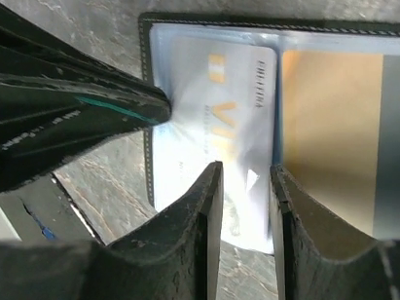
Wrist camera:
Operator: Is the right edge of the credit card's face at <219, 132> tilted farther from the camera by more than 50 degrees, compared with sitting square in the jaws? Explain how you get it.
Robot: Normal (right, down, forward): [-0.67, 0.30, -0.68]
Line between the fingertips: [0.99, -0.01, -0.12]
Result: nope
